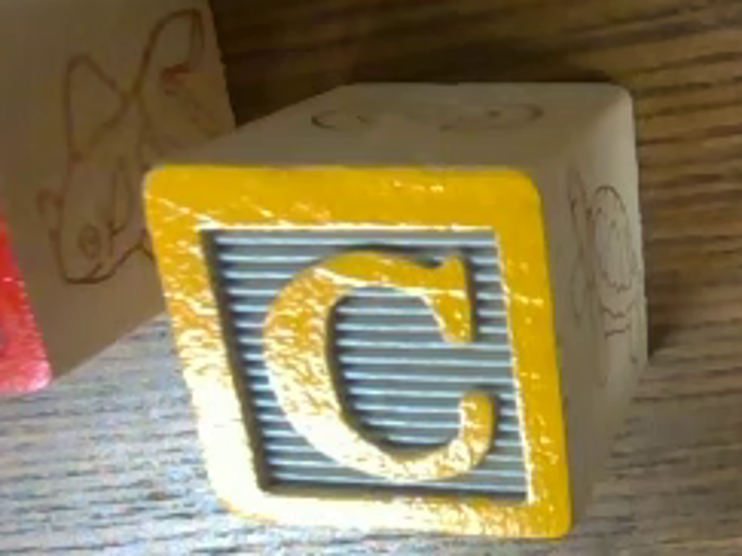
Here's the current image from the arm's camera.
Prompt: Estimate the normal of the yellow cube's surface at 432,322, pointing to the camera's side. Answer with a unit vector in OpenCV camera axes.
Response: (-0.43, 0.36, -0.83)

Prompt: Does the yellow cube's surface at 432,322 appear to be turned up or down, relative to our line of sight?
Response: down

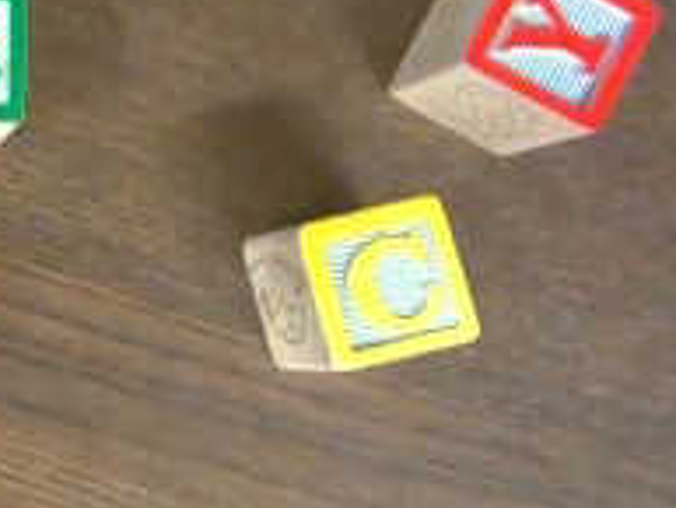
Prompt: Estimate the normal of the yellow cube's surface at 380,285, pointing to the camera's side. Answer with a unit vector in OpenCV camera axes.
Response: (0.41, -0.09, -0.91)

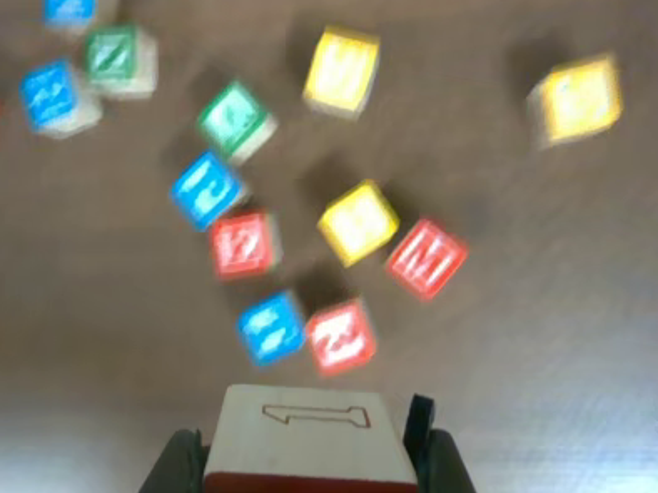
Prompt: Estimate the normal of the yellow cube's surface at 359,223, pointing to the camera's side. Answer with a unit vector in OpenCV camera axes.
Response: (-0.08, 0.09, -0.99)

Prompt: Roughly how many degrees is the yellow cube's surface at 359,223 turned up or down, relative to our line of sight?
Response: 3 degrees down

